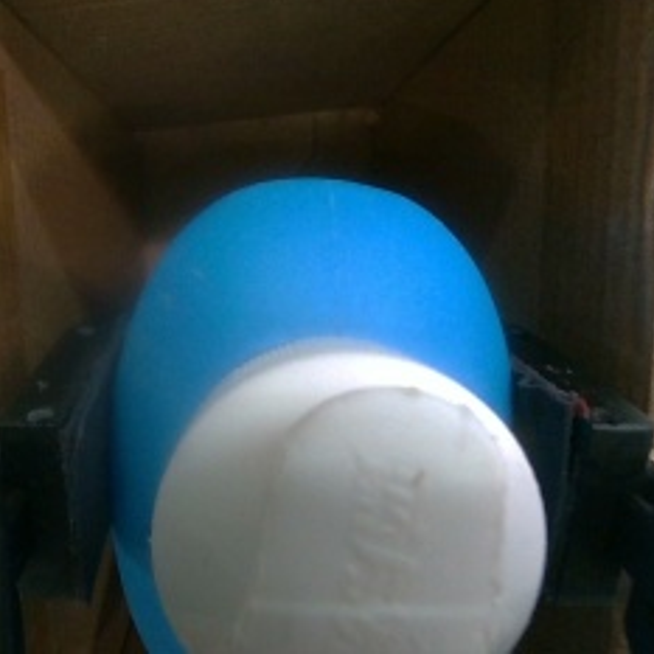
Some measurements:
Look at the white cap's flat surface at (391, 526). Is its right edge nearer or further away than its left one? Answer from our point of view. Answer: further away
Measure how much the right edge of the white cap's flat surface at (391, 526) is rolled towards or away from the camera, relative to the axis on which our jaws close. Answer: towards by 1°
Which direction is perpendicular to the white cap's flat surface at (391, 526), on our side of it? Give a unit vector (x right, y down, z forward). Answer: (0.14, 0.05, -0.99)
